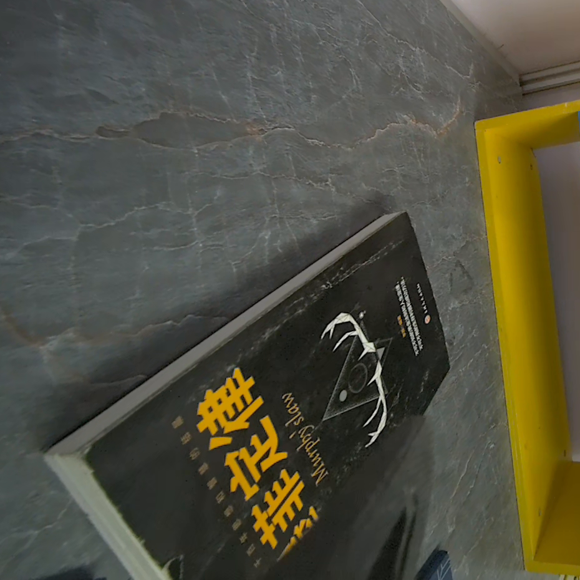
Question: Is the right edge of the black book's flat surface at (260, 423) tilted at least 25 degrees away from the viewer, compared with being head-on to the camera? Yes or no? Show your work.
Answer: Normal (right, down, forward): x=0.68, y=0.03, z=-0.74
Result: Yes

